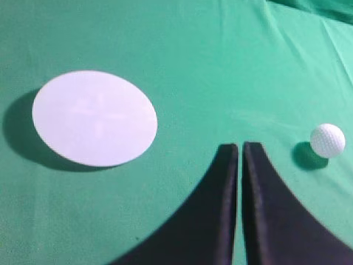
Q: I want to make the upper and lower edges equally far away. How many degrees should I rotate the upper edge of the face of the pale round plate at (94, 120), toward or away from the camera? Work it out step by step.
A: Normal (right, down, forward): x=0.31, y=-0.61, z=-0.73
Result: turn it toward the camera by 40 degrees
